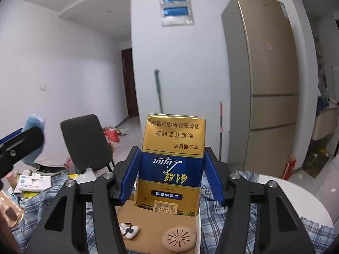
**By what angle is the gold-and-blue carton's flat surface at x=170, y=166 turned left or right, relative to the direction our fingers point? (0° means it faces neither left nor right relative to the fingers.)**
10 deg left

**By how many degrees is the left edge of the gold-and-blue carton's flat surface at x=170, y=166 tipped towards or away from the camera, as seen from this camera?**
8 deg away from the camera

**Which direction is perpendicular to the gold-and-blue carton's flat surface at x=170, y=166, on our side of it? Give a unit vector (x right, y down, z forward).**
[-0.14, -0.26, -0.95]

